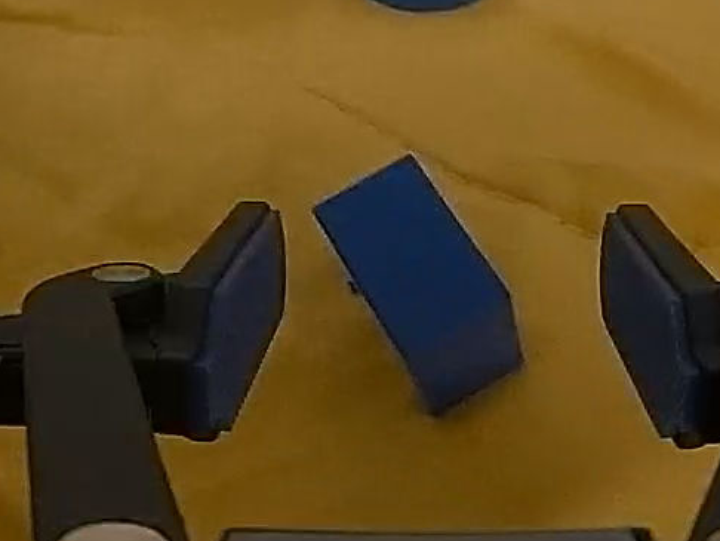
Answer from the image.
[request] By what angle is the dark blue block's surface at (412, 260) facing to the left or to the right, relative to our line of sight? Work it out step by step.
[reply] Normal (right, down, forward): (-0.17, -0.38, -0.91)
Result: left by 8 deg
